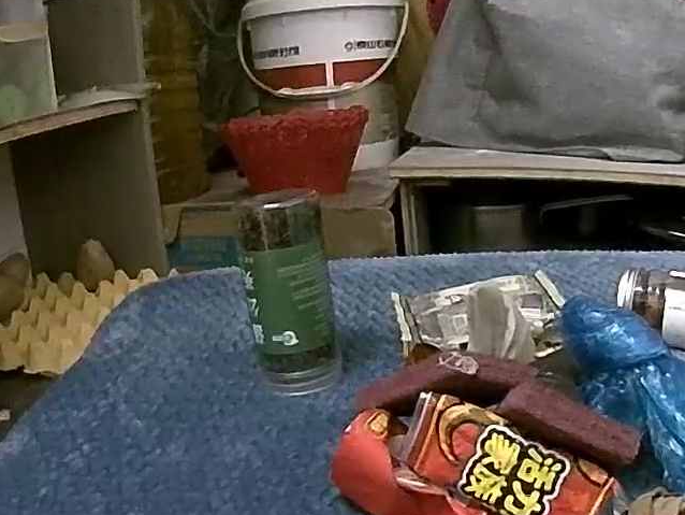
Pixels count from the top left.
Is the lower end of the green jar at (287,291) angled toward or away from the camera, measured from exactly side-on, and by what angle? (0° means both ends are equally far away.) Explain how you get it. Ends: lower (306,388); upper (271,193)
Axis, upper to lower (right, down, forward): (0.15, 0.97, 0.20)
Result: 14° away
